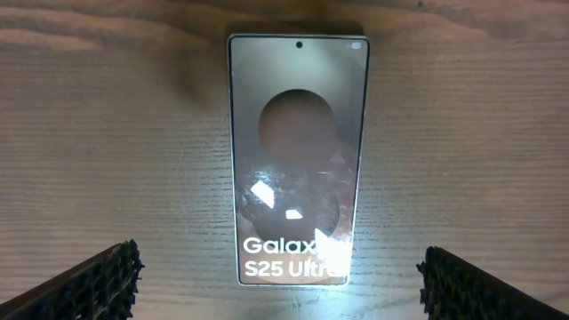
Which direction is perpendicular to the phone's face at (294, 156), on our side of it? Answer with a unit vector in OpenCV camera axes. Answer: (0.03, 0.30, -0.95)
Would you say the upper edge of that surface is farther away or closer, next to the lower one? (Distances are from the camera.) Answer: Closer
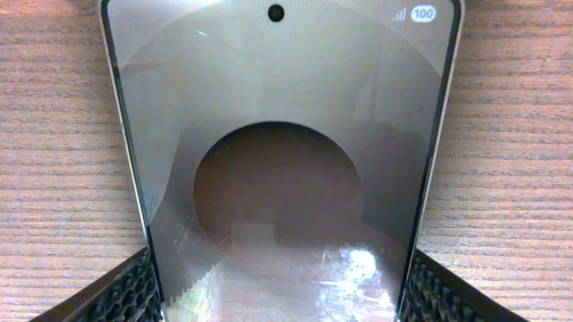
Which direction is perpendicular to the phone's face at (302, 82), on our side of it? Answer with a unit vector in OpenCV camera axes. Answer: (0.01, 0.46, -0.89)
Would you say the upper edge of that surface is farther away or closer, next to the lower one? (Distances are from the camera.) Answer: Closer
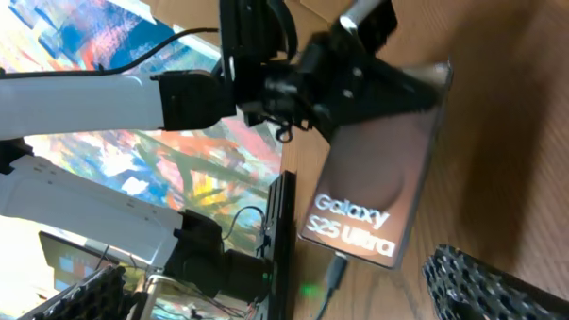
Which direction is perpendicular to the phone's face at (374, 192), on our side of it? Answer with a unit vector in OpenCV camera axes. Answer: (-0.56, -0.39, -0.73)
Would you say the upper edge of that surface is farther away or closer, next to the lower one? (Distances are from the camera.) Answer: Farther away
